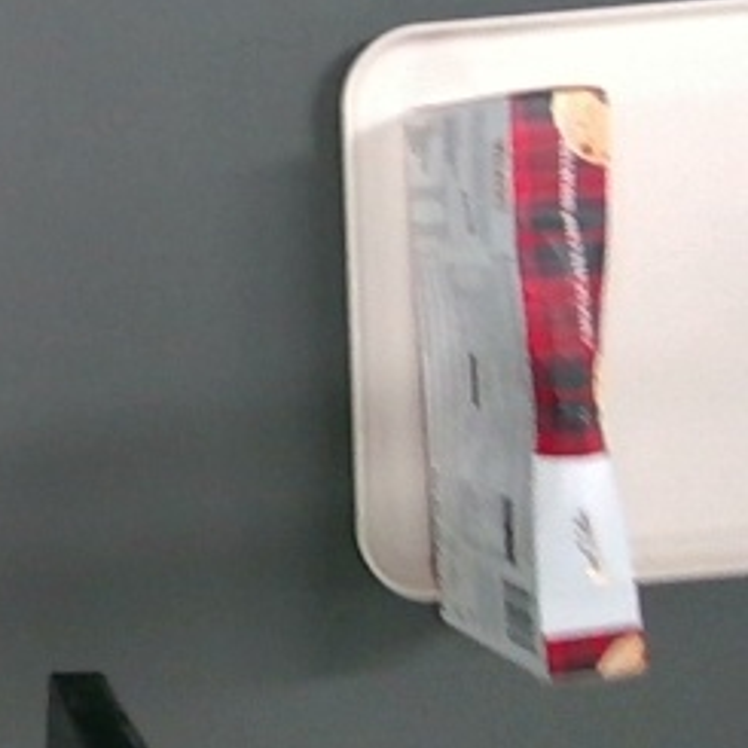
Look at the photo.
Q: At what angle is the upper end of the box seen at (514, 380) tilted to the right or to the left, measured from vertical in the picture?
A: 2 degrees left
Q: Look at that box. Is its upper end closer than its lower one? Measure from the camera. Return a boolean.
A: true
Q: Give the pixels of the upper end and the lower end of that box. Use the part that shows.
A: (505, 94) and (523, 674)
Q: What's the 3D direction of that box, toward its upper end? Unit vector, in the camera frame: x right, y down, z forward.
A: [-0.03, -0.98, -0.20]
